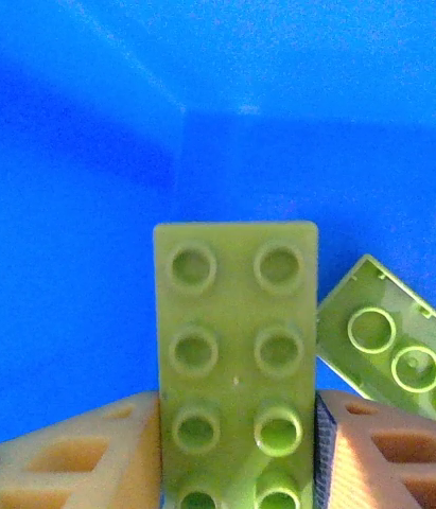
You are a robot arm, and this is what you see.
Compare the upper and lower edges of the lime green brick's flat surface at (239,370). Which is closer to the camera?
The upper edge
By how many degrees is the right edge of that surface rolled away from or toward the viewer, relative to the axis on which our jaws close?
0 deg
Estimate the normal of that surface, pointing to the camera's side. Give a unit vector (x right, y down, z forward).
x=-0.03, y=0.16, z=-0.99
